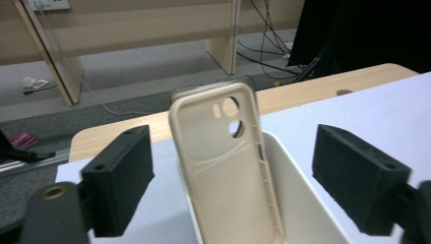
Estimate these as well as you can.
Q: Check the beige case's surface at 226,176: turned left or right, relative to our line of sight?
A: right
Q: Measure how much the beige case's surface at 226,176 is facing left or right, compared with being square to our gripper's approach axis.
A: right by 30 degrees
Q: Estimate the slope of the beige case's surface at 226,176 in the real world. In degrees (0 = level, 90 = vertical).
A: 57 degrees
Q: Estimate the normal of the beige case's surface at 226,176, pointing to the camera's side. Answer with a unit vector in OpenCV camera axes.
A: (0.50, 0.04, -0.87)
